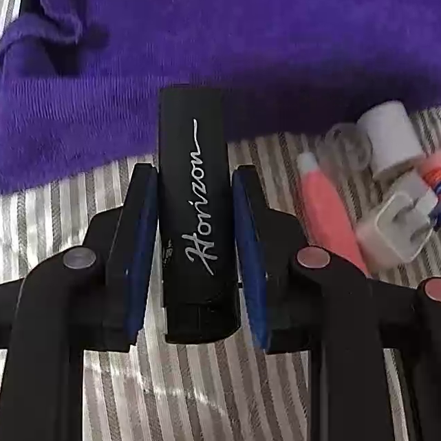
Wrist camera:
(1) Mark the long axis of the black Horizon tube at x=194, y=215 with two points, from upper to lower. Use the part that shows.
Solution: x=187, y=85 and x=202, y=344
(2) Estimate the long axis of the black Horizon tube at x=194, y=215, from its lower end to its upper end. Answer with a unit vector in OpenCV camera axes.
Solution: (-0.08, -0.97, 0.22)
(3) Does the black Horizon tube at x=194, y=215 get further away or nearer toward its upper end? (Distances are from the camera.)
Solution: Further away
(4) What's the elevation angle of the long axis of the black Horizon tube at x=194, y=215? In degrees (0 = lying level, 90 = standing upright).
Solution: 1°
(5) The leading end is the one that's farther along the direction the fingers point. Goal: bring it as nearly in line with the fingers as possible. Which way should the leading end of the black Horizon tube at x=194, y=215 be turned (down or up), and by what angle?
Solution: Turn it 41° down
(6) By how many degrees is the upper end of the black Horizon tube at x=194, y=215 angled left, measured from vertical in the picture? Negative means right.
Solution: 3
